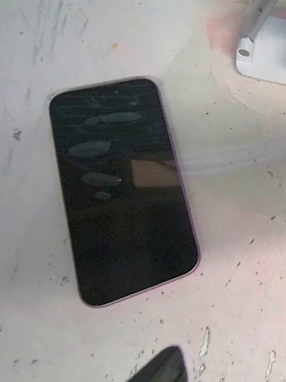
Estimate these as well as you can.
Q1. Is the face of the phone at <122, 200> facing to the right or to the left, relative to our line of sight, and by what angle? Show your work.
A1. Normal (right, down, forward): [-0.22, -0.28, -0.93]
Result: 16° left

